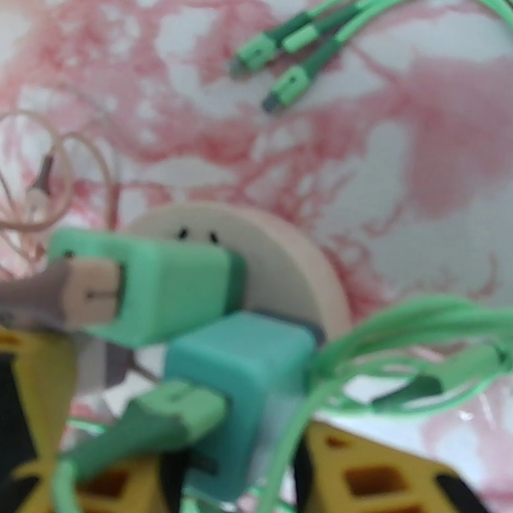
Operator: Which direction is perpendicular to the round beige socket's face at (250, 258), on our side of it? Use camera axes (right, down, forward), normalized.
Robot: x=-0.39, y=0.02, z=-0.92
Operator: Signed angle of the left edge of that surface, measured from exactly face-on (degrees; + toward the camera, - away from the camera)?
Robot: -24
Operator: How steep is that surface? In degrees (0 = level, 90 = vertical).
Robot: 3 degrees
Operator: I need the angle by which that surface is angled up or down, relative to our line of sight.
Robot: down by 2 degrees
